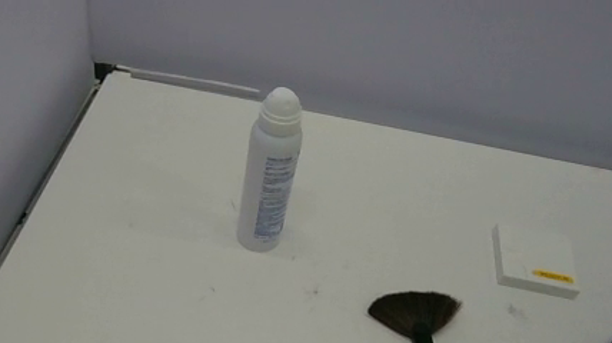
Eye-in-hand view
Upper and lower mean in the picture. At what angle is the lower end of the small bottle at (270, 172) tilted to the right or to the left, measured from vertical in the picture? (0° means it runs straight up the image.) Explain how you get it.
Ends: lower (254, 250); upper (286, 88)
Result: to the left by 11 deg
